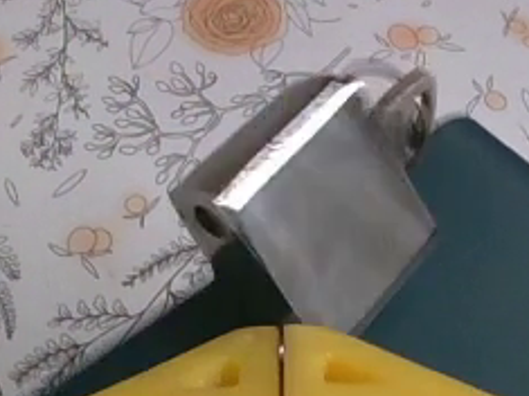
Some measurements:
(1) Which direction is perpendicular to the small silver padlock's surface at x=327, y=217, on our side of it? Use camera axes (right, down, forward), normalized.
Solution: (0.61, 0.03, -0.79)
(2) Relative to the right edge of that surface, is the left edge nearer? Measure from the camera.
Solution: Yes
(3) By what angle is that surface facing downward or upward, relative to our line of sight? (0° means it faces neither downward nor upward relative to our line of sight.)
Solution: Down by 3°
